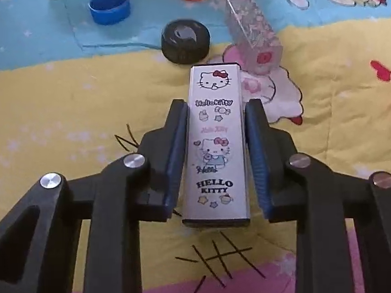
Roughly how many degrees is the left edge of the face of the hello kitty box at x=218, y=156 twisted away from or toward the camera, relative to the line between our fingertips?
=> Away by 3 deg
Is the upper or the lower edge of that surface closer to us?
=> Lower
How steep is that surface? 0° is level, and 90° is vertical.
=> 7 deg
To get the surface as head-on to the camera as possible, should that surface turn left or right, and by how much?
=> Turn it right by 2 deg
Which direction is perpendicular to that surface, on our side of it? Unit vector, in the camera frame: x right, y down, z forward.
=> x=-0.10, y=-0.37, z=-0.92
